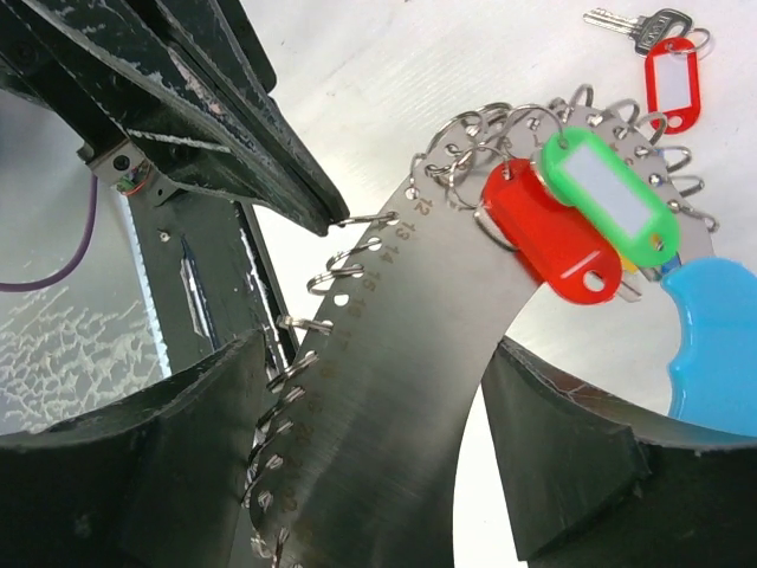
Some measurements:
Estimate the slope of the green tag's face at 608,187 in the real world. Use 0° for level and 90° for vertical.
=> 27 degrees
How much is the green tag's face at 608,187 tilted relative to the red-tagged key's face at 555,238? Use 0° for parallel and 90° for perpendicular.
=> 7 degrees
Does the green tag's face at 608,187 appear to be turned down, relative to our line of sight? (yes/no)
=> No
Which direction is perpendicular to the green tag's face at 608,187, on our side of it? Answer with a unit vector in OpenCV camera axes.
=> x=-0.02, y=-0.21, z=-0.98
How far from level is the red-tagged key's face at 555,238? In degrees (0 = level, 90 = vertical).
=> 21 degrees
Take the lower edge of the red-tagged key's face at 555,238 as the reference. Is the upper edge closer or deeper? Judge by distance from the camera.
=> Deeper
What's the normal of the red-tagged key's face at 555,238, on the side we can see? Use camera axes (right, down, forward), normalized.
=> x=-0.13, y=-0.15, z=-0.98
